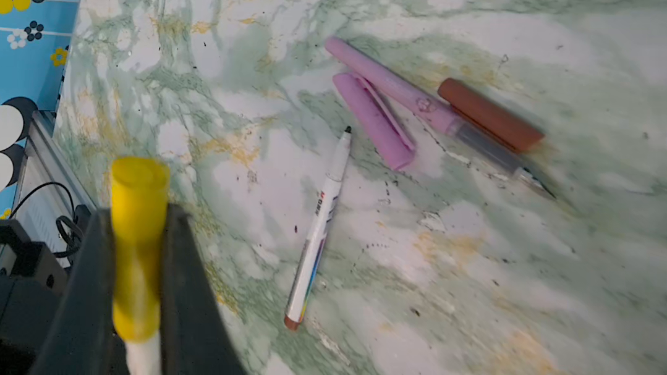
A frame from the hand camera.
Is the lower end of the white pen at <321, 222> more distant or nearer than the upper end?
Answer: More distant
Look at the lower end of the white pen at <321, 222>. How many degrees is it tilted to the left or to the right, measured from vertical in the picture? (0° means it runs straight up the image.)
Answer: Left by 17 deg
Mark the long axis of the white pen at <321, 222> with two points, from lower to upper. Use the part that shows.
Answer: <289, 329> and <349, 126>
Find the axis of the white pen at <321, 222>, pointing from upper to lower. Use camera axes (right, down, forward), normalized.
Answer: [-0.34, 0.88, 0.34]
